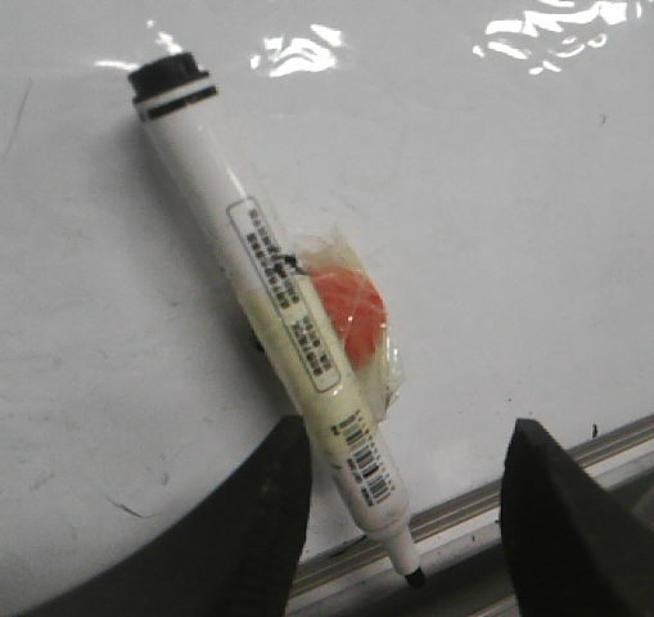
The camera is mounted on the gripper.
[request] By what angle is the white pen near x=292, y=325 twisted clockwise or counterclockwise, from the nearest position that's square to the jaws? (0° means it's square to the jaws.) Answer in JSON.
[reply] {"direction": "CCW", "degrees": 24}
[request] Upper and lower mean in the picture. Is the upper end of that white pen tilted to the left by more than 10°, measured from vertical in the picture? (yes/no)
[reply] Yes
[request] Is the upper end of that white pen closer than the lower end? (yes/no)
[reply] Yes
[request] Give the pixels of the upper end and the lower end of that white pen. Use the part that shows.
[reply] x=157, y=60 and x=421, y=585
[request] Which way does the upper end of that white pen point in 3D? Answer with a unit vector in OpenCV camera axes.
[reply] [-0.40, -0.85, -0.33]
